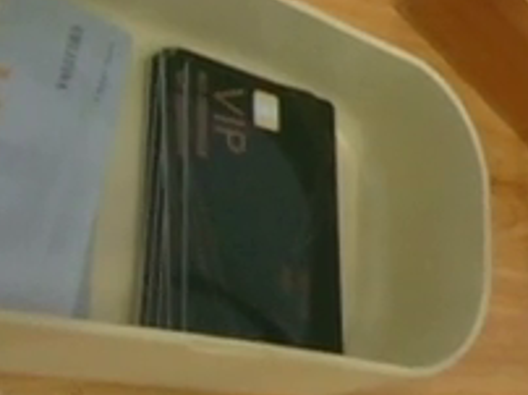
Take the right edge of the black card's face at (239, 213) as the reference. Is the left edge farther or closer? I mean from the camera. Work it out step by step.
Normal (right, down, forward): (0.69, -0.22, -0.69)
Result: Closer.
